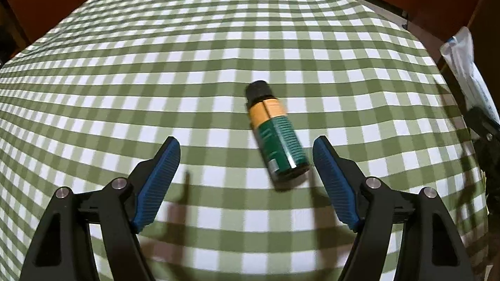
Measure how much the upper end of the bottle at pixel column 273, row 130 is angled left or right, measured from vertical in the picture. 23° left.
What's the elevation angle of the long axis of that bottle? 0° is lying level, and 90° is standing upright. 1°.
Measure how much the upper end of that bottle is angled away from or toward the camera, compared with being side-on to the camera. 27° away.
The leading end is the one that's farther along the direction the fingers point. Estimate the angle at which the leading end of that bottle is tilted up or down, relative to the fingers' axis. 34° up.
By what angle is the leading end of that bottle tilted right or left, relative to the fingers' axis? 20° left.
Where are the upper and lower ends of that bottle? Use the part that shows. column 253, row 82 and column 293, row 178
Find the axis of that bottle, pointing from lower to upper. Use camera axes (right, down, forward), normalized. [-0.29, -0.86, 0.42]
